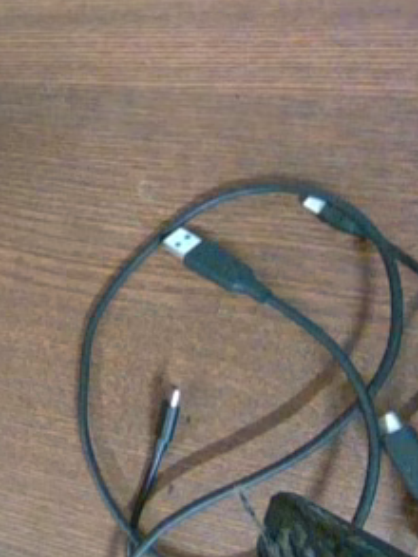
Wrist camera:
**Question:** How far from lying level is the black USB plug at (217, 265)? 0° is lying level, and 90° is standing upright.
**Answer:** 2 degrees

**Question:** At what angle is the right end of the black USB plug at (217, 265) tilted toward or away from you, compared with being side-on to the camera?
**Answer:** 3 degrees toward

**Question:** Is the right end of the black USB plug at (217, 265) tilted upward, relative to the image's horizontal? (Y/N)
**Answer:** N

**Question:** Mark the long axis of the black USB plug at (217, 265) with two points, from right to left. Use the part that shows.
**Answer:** (269, 298) and (167, 234)

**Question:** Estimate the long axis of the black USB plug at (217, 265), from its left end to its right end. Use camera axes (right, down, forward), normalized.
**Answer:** x=0.83, y=0.56, z=-0.04

